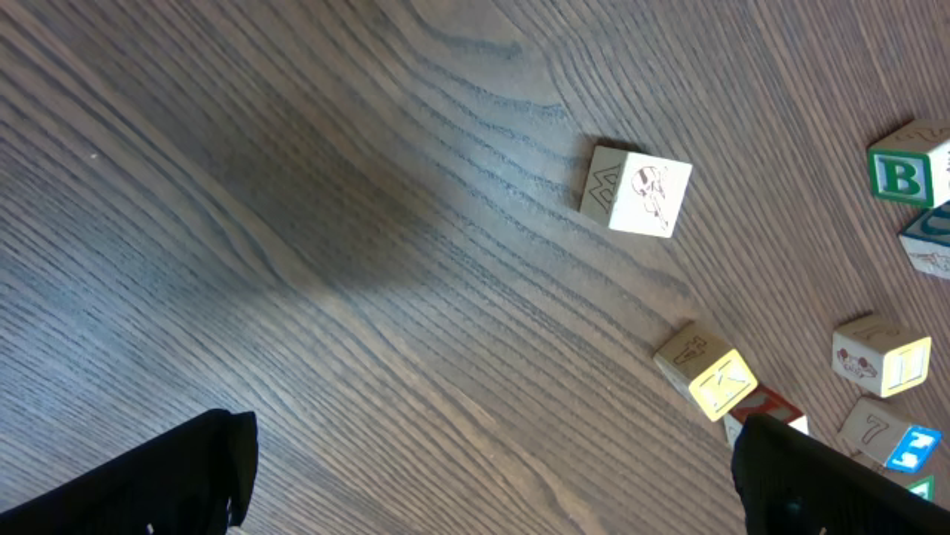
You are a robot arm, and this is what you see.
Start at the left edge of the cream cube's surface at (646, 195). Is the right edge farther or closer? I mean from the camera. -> Farther.
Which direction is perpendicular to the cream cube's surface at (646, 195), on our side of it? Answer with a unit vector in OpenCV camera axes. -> [0.21, 0.28, -0.94]
